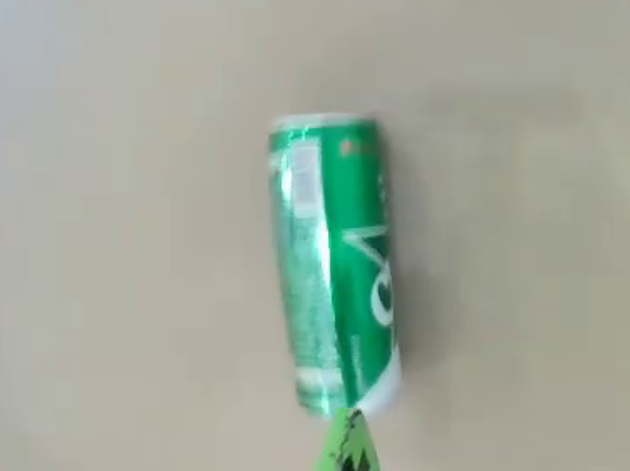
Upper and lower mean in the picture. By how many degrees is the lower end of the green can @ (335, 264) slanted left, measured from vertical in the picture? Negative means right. -5
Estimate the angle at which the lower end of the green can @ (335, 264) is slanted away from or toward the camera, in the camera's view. away by 7°
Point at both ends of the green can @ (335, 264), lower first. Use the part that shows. (351, 413) and (325, 113)
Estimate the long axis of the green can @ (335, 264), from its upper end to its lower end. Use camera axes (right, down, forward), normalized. x=0.08, y=0.99, z=0.07
